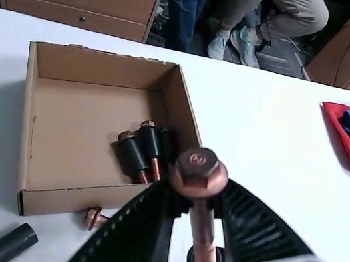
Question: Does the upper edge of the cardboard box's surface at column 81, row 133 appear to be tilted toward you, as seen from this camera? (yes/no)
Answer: no

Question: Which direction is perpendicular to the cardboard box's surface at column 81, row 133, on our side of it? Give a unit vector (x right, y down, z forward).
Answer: x=0.32, y=-0.56, z=-0.76

